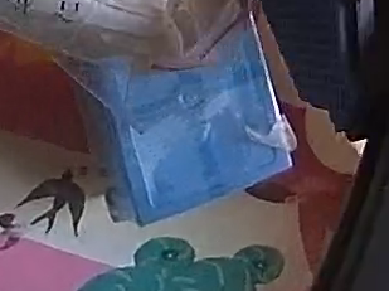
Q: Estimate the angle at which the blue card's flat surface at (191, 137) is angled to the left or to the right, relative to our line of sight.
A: 16° to the right.
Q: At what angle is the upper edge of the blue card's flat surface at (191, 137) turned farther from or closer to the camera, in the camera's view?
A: 9° closer to the camera.
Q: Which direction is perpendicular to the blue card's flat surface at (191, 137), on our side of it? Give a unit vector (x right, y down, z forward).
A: [0.28, 0.15, -0.95]
